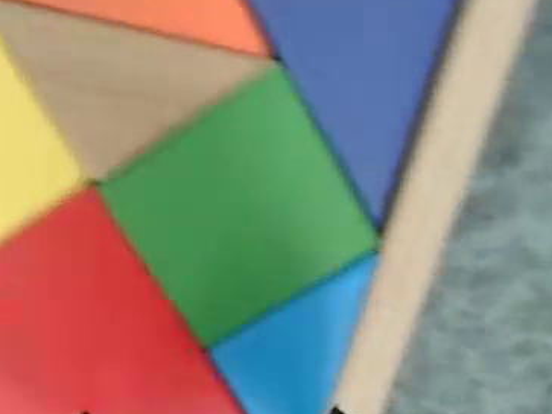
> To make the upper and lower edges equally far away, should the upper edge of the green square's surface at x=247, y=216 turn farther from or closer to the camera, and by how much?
Turn it farther from the camera by 9 degrees.
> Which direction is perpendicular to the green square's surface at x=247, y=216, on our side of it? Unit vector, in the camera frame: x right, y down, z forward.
[0.11, 0.14, -0.98]
